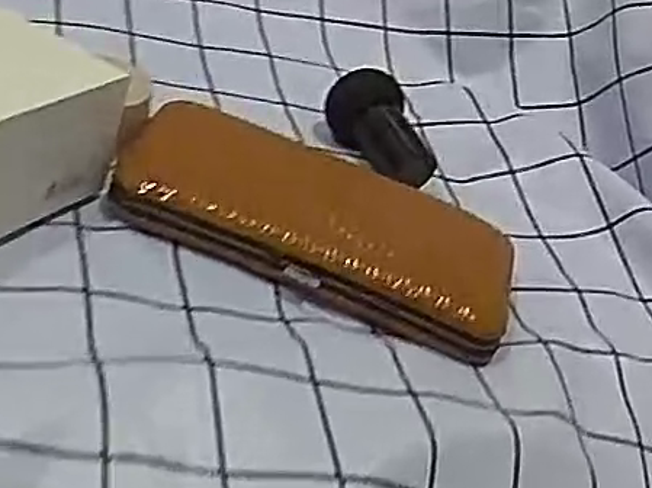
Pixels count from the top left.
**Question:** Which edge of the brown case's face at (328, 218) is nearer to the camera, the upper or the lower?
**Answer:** lower

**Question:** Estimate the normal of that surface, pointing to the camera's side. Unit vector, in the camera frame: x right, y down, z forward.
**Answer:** (0.31, -0.76, -0.57)

